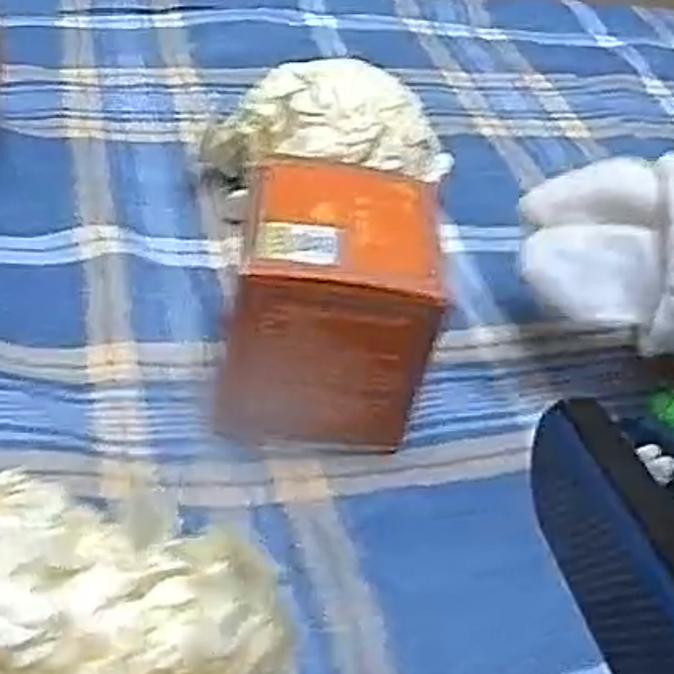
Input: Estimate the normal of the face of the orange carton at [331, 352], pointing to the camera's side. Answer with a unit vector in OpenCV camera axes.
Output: (0.02, 0.61, -0.79)
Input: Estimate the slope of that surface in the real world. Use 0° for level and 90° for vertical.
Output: 86°
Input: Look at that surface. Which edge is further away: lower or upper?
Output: lower
